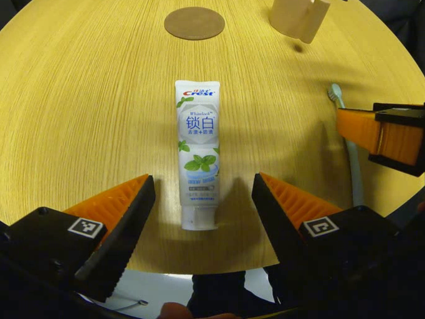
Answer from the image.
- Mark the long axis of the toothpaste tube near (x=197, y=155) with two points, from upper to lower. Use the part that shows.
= (x=196, y=79) and (x=201, y=230)
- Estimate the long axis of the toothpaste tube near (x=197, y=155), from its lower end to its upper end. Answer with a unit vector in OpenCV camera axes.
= [-0.05, -0.98, 0.19]
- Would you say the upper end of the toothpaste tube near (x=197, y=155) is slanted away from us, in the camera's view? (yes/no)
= Yes.
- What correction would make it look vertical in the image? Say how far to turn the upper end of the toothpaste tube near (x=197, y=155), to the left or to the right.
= Turn it 2 degrees to the right.
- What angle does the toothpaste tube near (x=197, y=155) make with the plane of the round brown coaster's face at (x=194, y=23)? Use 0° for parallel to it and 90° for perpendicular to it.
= 2 degrees.
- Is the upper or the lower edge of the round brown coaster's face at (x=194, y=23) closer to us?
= The lower edge.
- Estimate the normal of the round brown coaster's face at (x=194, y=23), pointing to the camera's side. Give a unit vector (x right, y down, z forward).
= [0.09, -0.16, -0.98]
